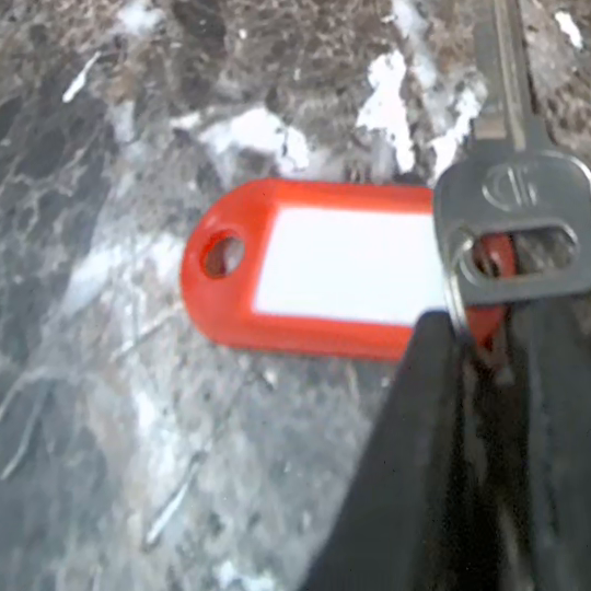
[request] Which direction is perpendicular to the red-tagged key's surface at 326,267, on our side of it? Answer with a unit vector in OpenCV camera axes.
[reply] (-0.32, -0.27, -0.91)
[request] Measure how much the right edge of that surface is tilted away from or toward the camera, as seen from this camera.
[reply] toward the camera by 18°
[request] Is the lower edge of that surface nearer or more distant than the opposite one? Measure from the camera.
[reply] nearer
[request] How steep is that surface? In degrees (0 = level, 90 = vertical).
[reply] 3°
